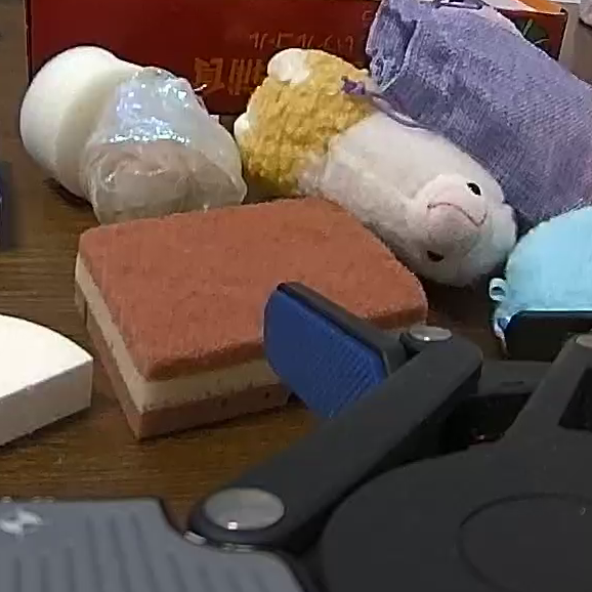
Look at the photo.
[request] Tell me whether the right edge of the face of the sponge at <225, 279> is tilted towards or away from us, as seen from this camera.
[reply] away
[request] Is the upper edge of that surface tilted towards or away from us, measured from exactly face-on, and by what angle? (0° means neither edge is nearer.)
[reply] 55° away
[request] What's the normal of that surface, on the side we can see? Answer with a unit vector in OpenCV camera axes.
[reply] (0.17, -0.80, -0.58)
